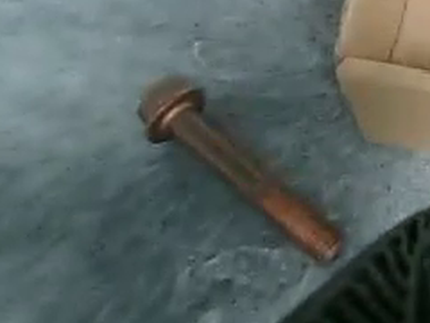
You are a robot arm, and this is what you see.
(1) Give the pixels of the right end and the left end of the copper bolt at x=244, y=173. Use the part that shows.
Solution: x=338, y=253 and x=145, y=89
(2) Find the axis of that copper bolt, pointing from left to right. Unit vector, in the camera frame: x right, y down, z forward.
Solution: (0.67, 0.63, -0.39)
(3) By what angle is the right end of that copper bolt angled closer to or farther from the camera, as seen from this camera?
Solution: closer by 21°
